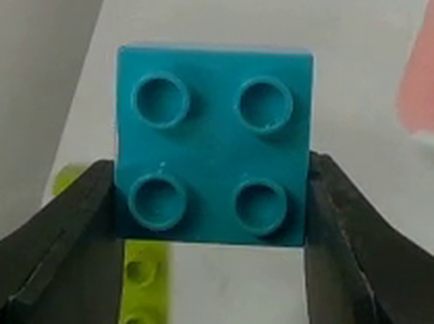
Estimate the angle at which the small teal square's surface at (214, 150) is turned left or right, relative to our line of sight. left by 1°
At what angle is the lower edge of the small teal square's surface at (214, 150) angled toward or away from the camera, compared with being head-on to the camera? away by 5°
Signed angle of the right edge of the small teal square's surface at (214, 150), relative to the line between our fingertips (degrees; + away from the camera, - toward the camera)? 2
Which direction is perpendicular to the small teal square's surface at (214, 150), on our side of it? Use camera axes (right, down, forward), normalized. x=-0.01, y=0.10, z=-0.99
